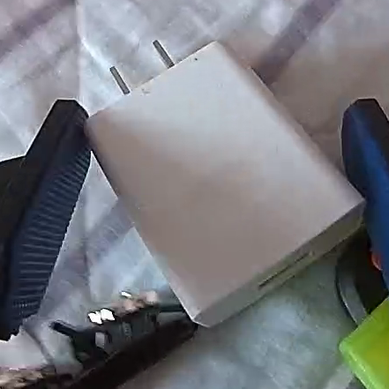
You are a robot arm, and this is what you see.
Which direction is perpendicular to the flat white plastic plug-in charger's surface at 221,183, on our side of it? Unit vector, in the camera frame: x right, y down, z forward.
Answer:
x=-0.21, y=-0.30, z=-0.93
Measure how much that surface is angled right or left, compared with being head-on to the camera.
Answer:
10° left
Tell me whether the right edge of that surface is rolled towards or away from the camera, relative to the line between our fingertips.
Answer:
towards the camera
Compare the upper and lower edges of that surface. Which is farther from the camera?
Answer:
the upper edge
